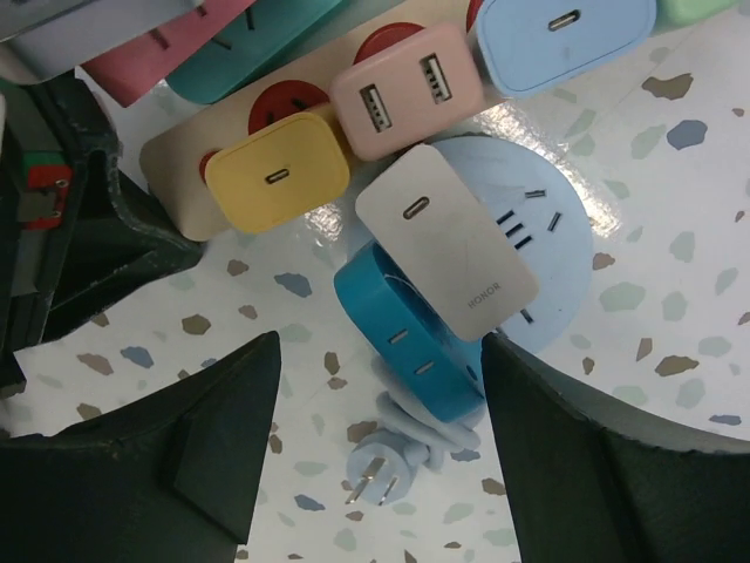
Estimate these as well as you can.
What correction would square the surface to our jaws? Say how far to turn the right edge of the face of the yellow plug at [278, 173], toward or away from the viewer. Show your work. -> Normal (right, down, forward): x=-0.07, y=0.42, z=-0.91
Line between the fingertips: x=1.00, y=0.00, z=-0.02
Result: turn it 3° away from the viewer
